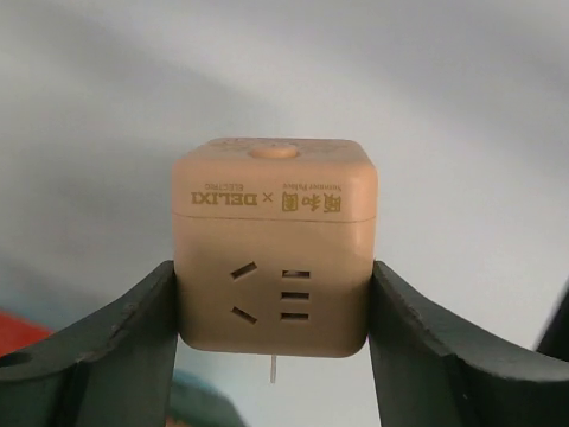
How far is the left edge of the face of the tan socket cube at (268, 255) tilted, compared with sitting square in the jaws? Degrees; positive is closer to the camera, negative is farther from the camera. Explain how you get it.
Normal (right, down, forward): x=-0.04, y=0.15, z=-0.99
Line between the fingertips: x=1.00, y=-0.01, z=0.01
Result: -3
